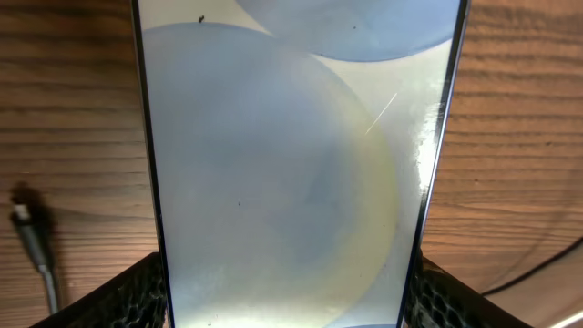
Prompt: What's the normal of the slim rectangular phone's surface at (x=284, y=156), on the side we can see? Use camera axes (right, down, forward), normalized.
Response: (0.04, 0.32, -0.95)

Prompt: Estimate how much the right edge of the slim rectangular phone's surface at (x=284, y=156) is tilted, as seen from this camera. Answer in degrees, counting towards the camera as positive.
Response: -1

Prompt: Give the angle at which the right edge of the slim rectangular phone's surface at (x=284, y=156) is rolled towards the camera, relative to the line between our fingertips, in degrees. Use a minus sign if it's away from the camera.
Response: -3

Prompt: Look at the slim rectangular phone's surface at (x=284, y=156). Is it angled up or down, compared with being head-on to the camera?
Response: down

